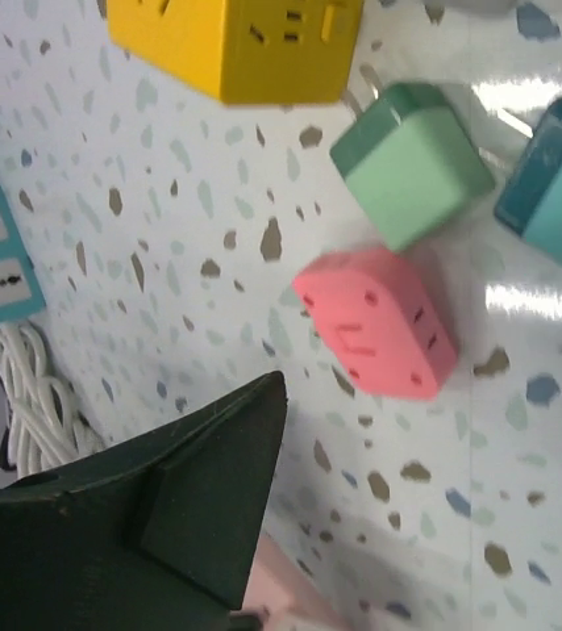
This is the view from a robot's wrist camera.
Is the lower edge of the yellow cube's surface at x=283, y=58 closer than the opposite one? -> No
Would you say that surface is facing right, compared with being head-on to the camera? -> Yes
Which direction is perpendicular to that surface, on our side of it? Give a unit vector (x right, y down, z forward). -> (0.65, 0.54, -0.54)
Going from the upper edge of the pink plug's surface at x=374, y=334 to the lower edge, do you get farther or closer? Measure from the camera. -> Farther
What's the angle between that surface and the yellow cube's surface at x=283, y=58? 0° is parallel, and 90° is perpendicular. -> 80°
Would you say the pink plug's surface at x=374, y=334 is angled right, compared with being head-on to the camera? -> No
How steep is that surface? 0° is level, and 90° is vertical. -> 16°
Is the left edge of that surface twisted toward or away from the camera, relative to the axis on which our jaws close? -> Away from the camera
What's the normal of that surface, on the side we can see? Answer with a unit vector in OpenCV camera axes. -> (-0.64, 0.57, -0.52)
